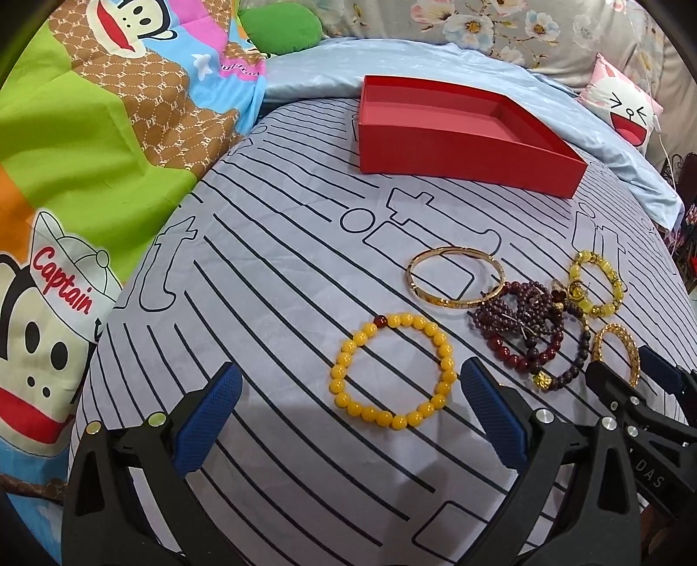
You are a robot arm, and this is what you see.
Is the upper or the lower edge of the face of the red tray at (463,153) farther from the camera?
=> Lower
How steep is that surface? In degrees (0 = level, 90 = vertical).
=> 89°
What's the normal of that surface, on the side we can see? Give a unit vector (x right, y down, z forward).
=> x=-0.06, y=0.84, z=-0.54
